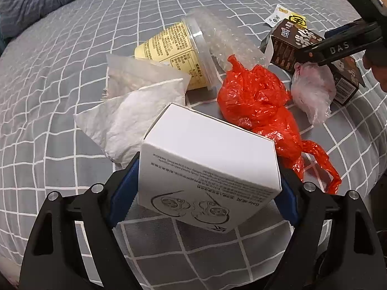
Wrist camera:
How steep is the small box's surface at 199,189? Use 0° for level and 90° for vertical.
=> 60 degrees.
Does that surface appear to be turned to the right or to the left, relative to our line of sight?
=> Left.
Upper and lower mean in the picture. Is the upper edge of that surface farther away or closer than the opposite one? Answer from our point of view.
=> Closer.
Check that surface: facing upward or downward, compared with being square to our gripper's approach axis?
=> Down.
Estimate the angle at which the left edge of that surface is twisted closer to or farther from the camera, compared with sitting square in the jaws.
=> Farther by 11 degrees.
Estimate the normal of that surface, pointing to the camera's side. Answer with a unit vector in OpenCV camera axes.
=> [-0.22, 0.60, -0.76]
